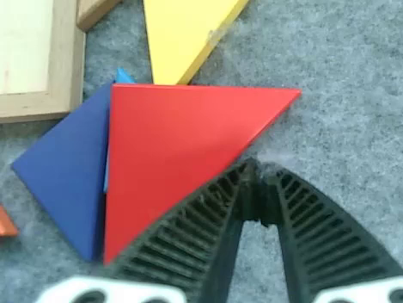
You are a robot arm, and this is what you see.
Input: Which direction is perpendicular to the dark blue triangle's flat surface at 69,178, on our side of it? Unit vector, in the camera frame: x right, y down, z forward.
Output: [-0.18, -0.14, -0.97]
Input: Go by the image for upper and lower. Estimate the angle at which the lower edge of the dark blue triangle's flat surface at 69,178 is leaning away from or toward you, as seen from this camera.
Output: toward by 6°
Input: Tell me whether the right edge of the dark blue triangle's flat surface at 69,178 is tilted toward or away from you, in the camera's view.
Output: toward
